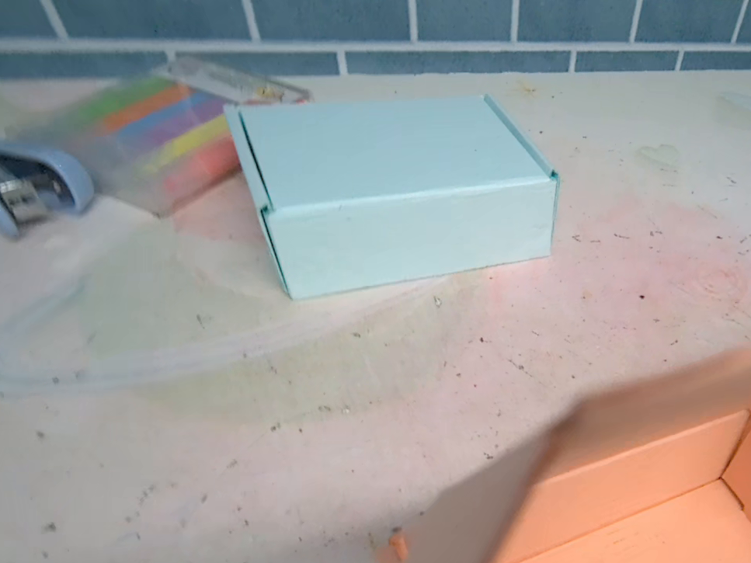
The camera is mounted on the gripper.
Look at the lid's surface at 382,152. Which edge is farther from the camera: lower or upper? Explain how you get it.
Normal (right, down, forward): x=-0.10, y=-0.83, z=-0.56
Result: the upper edge
